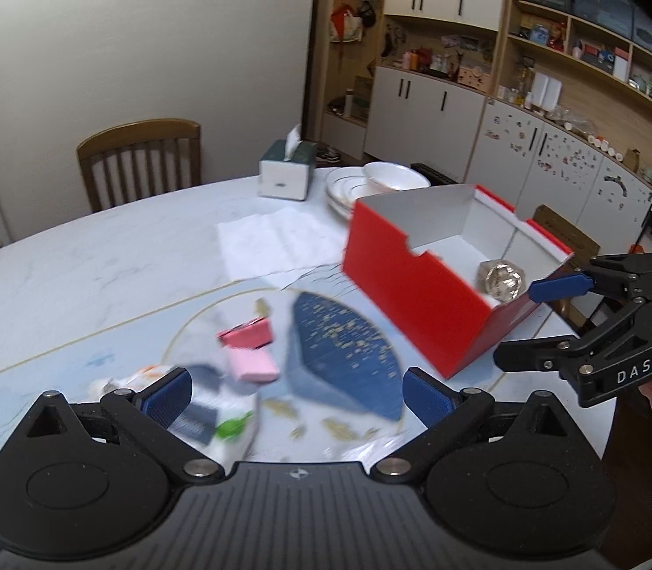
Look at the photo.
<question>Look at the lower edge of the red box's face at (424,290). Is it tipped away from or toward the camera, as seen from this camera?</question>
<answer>away</answer>
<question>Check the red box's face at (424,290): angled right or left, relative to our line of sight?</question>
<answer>left</answer>
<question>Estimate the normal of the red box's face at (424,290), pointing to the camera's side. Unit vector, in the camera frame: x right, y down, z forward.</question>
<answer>[-0.83, 0.26, -0.49]</answer>
